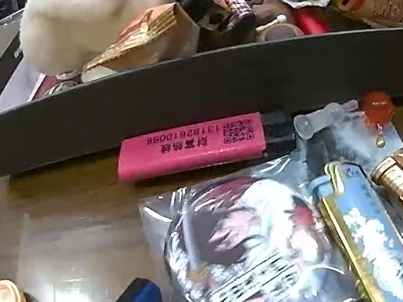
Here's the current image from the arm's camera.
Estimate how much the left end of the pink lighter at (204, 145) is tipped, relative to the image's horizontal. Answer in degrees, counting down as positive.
11

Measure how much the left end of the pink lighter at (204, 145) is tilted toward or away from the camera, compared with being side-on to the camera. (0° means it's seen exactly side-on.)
away by 9 deg

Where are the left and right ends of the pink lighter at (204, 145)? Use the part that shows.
(115, 163) and (293, 129)

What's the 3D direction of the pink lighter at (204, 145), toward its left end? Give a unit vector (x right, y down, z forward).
x=-0.97, y=0.18, z=0.15

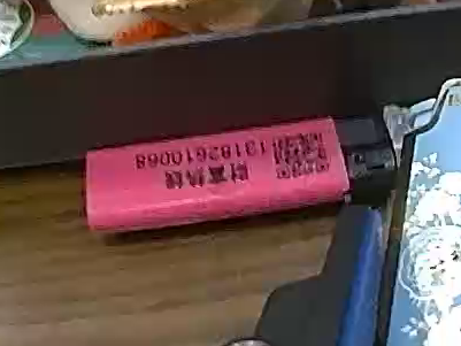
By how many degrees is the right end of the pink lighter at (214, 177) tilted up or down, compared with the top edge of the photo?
up by 10 deg

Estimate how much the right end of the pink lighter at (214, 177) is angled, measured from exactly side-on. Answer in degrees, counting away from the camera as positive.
-2

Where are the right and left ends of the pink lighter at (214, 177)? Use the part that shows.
(344, 153) and (84, 200)

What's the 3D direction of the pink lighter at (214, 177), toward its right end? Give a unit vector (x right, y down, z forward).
x=0.98, y=-0.19, z=-0.01

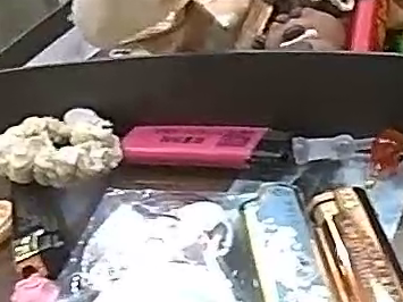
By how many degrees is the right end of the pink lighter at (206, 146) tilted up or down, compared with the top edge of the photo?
down by 2 deg

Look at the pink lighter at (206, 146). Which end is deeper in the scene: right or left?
left

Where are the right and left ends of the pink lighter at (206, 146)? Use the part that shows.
(291, 150) and (121, 144)

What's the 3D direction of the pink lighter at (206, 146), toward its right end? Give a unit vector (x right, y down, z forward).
x=0.87, y=0.05, z=-0.48

